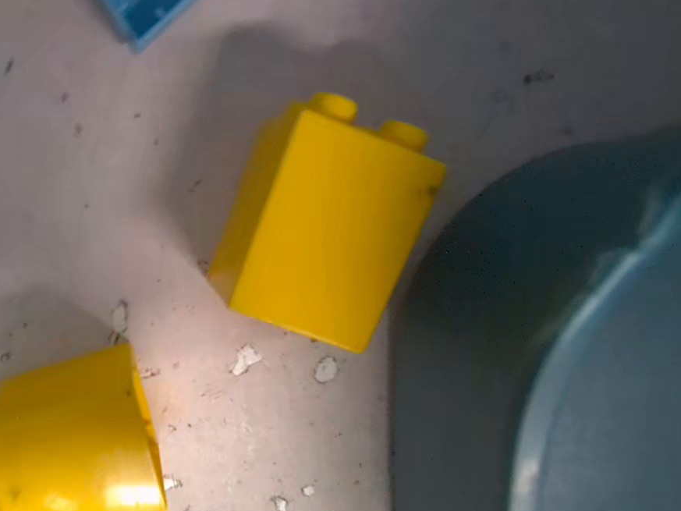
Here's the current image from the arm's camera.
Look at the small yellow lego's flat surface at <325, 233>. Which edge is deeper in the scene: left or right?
The right edge

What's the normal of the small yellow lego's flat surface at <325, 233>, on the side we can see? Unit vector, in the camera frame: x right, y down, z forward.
[0.36, 0.17, -0.92]

